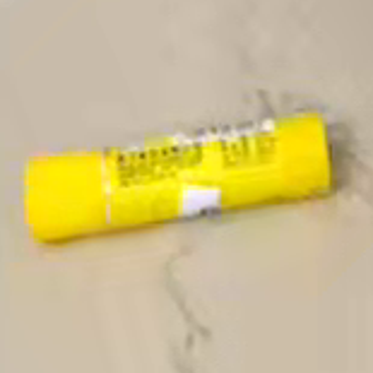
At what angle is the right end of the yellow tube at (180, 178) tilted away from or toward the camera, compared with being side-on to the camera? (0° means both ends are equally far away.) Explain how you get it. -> Ends: right (331, 151); left (25, 207)
Axis, left to right (right, down, forward): [0.99, -0.15, 0.01]
Result: Away by 1 degree
